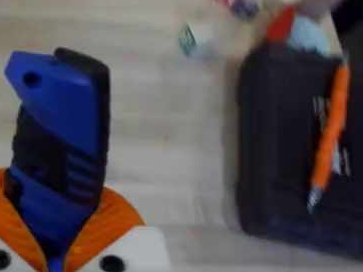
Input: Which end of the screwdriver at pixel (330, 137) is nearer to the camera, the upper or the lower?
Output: the lower end
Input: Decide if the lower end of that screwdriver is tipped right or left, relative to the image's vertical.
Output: left
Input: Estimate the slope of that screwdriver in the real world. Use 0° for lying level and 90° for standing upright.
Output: 1 deg
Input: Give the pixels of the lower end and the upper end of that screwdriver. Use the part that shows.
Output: (312, 212) and (349, 56)
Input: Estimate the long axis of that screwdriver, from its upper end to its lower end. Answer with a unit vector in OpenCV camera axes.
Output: x=-0.29, y=0.81, z=-0.51
